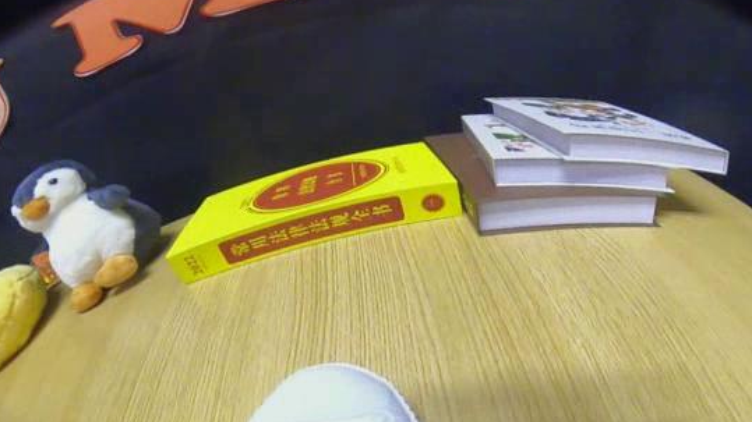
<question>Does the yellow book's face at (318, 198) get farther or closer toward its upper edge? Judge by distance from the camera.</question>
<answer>farther</answer>
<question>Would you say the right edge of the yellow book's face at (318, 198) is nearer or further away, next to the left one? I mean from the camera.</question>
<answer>nearer</answer>
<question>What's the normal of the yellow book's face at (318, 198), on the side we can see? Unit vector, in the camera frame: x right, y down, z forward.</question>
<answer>(-0.23, -0.89, -0.41)</answer>
